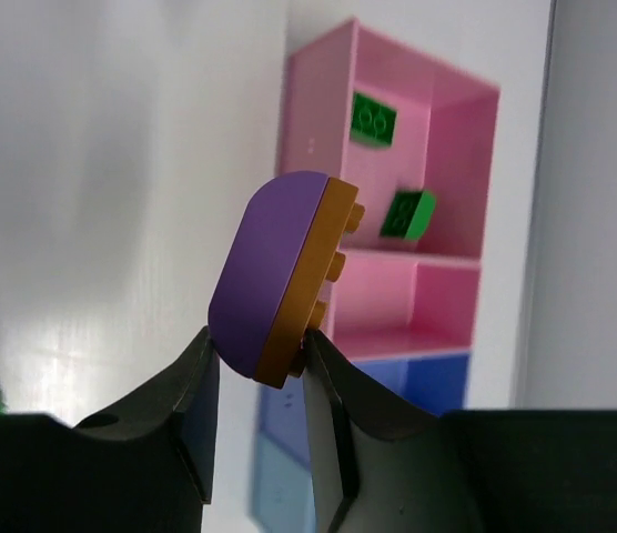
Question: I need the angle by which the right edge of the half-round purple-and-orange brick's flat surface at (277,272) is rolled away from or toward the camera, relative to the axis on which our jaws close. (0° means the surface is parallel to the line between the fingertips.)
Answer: 1° away from the camera

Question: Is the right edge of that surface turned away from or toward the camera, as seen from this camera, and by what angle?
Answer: 3° away from the camera

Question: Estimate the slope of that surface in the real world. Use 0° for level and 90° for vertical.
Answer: 31°

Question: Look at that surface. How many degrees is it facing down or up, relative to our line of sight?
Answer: 2° down

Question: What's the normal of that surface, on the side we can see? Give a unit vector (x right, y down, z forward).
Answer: (0.11, 0.02, -0.99)

